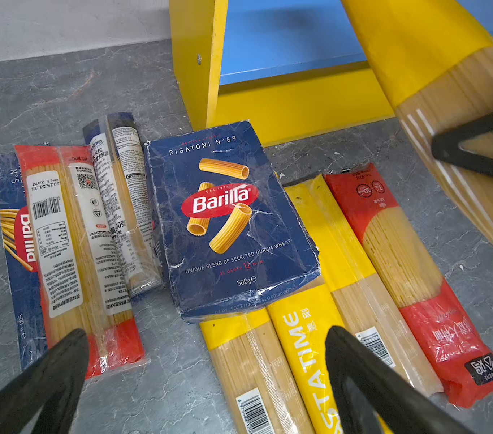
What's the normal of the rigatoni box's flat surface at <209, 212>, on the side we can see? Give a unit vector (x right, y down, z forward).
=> (0.12, -0.47, -0.87)
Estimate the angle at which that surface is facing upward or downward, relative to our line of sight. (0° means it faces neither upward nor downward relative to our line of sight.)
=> Up by 29°
